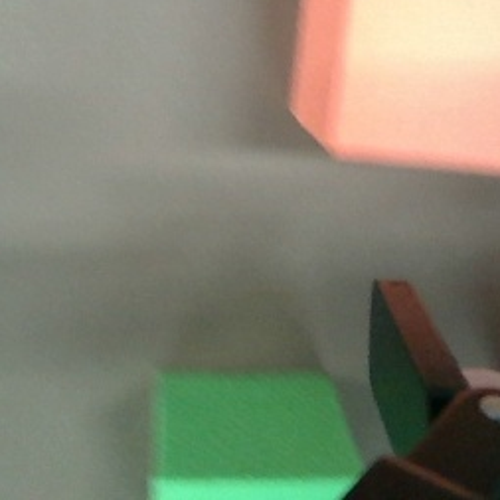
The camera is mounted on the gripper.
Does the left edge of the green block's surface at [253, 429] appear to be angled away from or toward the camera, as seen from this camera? toward the camera
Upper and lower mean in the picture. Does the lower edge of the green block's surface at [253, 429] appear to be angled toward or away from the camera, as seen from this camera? toward the camera
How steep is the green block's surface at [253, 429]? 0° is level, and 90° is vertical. 89°
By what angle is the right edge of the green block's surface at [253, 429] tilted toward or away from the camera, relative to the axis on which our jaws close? 5° away from the camera
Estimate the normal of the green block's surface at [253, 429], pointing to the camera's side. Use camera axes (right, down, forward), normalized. (0.08, -0.93, -0.36)
